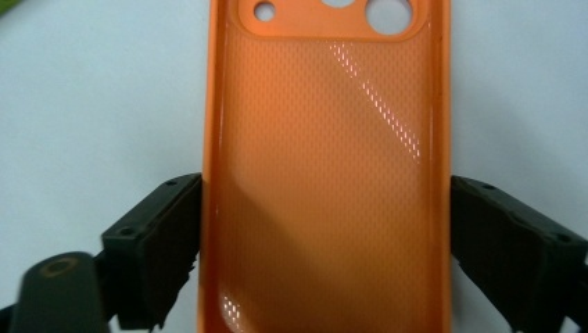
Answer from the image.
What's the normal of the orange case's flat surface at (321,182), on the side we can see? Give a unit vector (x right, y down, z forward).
(-0.01, -0.12, -0.99)
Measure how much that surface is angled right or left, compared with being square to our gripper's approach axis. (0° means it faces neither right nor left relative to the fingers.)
left by 1 degree
